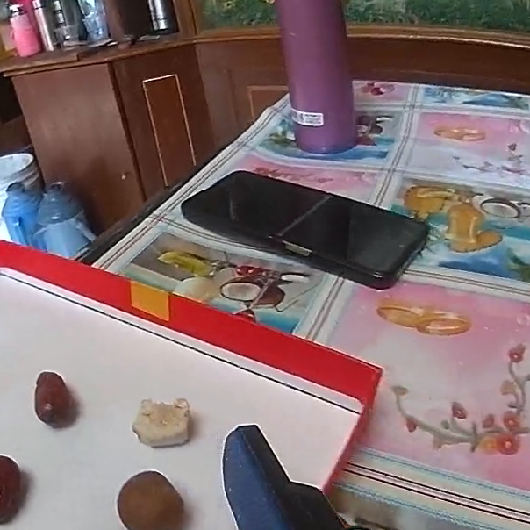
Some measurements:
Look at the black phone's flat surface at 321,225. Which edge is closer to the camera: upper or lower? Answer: Lower
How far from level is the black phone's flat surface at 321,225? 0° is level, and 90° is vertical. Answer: 2 degrees
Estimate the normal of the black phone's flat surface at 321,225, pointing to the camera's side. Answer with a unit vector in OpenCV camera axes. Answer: [-0.04, -0.82, -0.57]
